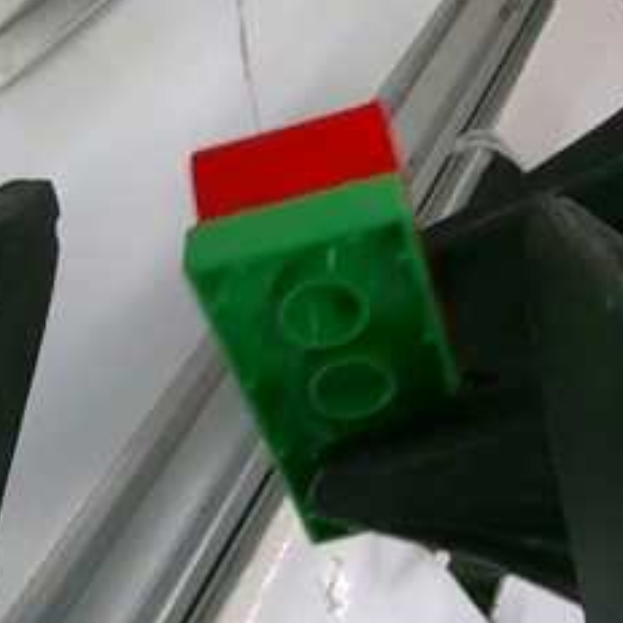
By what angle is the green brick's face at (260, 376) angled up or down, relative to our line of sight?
down by 47 degrees

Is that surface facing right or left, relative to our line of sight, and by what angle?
right by 4 degrees

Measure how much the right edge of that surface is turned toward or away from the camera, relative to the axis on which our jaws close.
away by 6 degrees

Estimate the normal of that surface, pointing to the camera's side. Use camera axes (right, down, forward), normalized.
[0.08, 0.69, -0.72]

